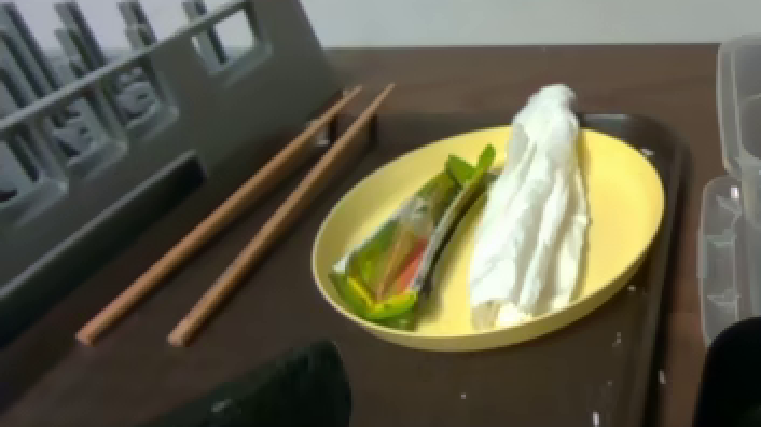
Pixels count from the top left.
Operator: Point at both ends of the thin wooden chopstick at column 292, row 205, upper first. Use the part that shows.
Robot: column 393, row 85 and column 175, row 345
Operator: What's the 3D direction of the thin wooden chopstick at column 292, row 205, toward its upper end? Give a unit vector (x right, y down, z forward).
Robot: (0.39, -0.63, 0.67)
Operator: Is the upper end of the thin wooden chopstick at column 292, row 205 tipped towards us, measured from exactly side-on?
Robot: No
